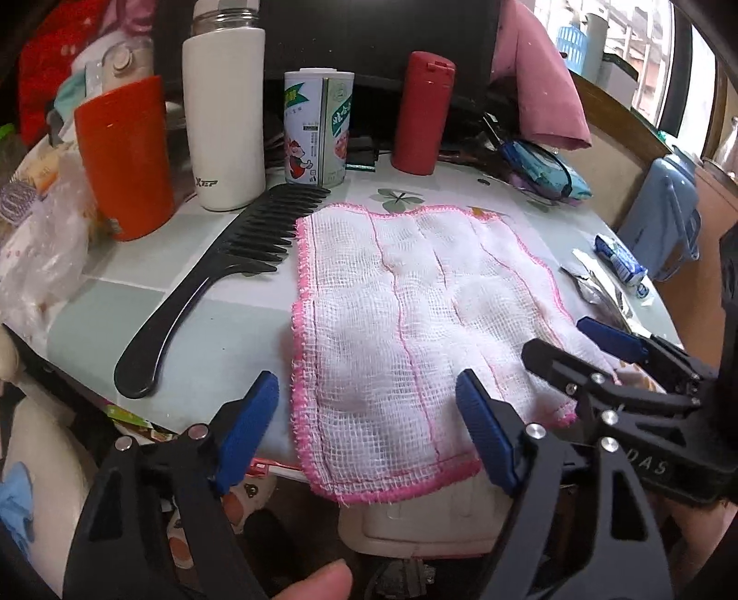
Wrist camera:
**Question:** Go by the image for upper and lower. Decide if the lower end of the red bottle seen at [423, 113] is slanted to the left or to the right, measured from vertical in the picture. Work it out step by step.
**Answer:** Ends: lower [412, 174]; upper [432, 53]
Result: left

